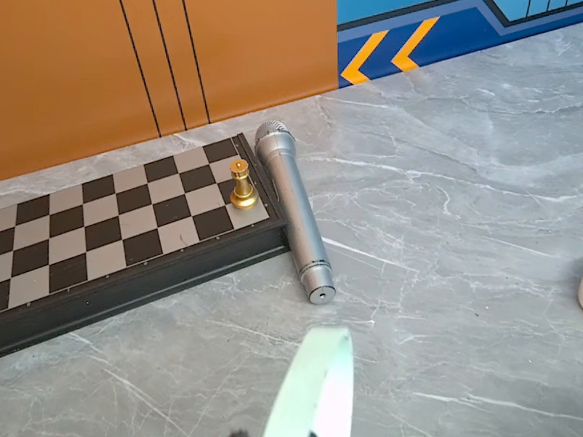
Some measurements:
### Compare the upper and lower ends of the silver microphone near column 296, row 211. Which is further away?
The upper end

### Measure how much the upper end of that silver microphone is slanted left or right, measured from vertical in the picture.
18 degrees left

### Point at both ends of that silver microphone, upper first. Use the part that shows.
column 267, row 121 and column 325, row 302

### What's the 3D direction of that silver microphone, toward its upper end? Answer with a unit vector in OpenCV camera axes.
[-0.23, -0.71, 0.66]

